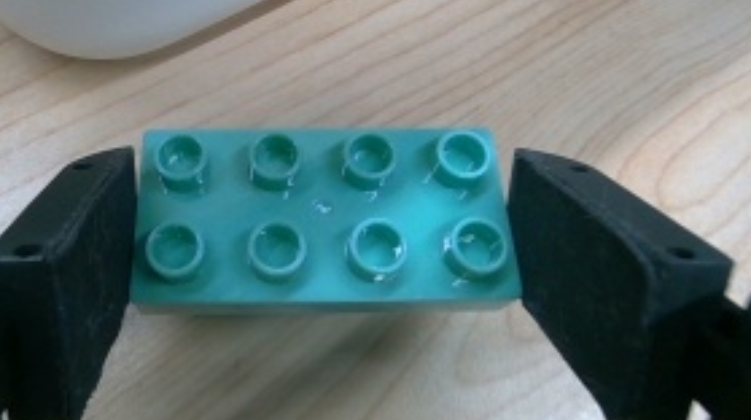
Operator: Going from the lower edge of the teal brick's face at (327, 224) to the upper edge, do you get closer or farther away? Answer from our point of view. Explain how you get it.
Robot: Normal (right, down, forward): [0.18, -0.36, -0.92]
Result: Farther away
